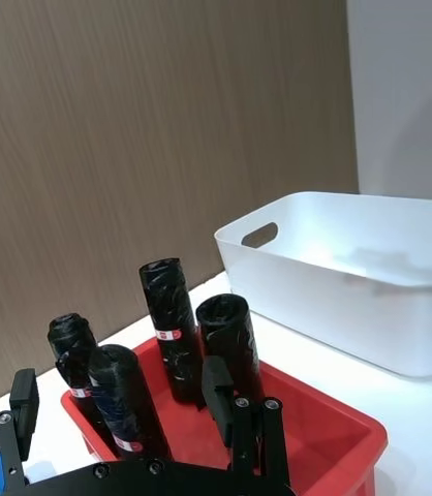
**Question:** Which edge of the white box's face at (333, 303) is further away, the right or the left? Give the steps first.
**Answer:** Normal (right, down, forward): (-0.74, 0.45, -0.51)
Result: left

